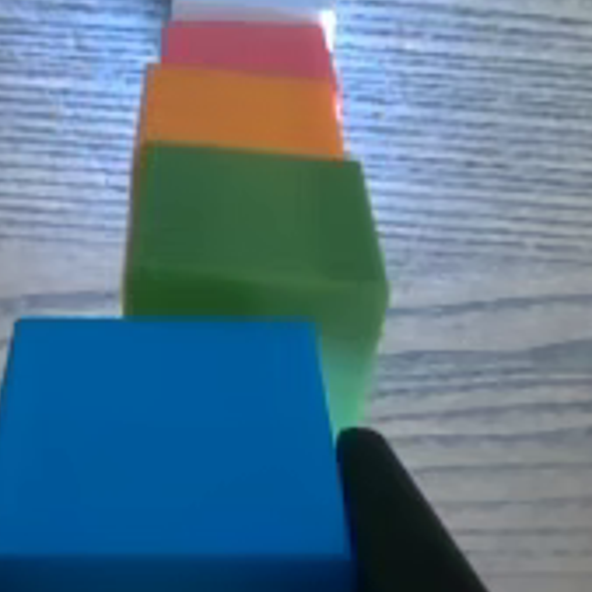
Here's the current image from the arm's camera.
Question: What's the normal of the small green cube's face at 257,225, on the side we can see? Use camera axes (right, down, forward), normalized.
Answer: [0.12, -0.72, -0.68]

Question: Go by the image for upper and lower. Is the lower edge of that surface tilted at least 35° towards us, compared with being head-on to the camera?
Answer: Yes

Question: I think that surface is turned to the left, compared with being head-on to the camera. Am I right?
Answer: No

